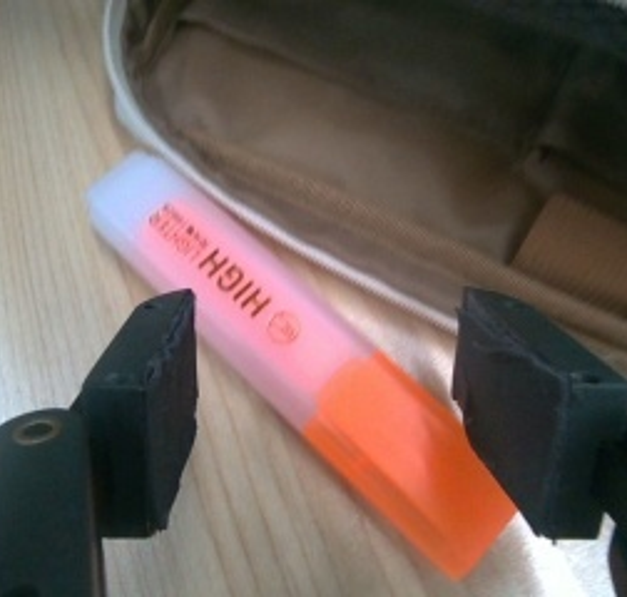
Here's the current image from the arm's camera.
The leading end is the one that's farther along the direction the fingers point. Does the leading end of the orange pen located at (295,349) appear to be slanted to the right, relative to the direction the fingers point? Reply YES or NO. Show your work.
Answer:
Ends: left (111,169); right (494,542)
Axis, right to left (right, down, forward): [-0.70, -0.64, 0.33]
Fingers: [-0.06, -0.31, 0.95]
Result: NO
